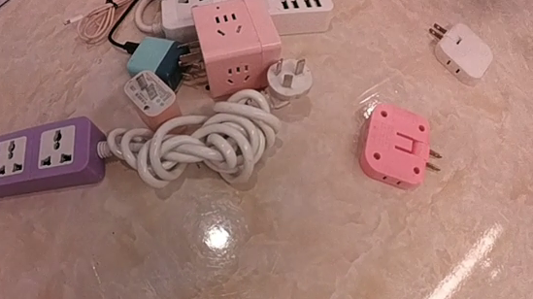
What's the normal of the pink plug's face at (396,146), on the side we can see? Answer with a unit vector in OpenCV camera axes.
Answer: (0.04, -0.38, -0.93)
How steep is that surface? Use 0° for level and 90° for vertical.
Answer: 0°
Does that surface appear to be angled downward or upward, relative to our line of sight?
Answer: Up
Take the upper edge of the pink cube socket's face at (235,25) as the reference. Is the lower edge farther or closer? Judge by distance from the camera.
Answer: Closer
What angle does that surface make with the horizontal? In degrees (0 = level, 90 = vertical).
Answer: 1°
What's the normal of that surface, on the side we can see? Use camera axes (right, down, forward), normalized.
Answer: (0.05, -0.36, -0.93)
